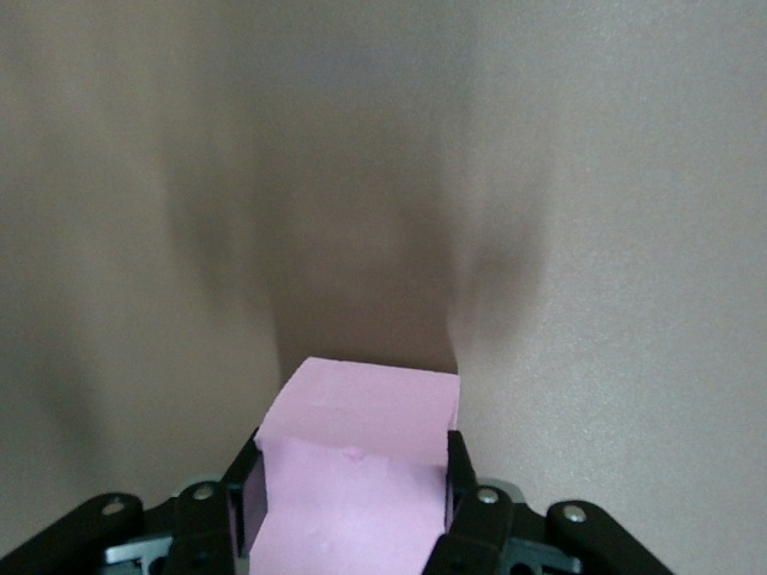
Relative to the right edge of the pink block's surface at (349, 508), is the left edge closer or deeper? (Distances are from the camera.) deeper
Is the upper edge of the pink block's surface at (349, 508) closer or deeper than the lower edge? closer
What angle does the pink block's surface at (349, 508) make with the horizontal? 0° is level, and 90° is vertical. 4°
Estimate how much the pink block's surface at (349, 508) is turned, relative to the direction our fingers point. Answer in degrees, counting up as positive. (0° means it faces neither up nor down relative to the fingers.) -7
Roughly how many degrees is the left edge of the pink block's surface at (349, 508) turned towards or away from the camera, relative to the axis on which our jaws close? 8° away
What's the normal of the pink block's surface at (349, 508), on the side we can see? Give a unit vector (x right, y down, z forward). x=-0.15, y=0.20, z=-0.97
